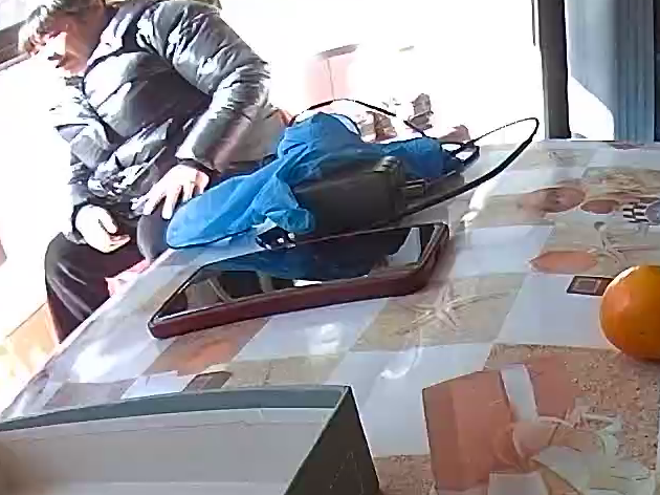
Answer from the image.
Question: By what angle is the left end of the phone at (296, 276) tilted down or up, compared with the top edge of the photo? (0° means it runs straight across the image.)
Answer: Down by 11°.

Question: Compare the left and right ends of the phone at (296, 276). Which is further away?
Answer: The left end.

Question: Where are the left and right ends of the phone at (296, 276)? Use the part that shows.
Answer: (147, 314) and (450, 253)

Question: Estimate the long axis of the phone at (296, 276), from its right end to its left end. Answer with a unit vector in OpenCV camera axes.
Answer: [-0.93, 0.13, 0.35]

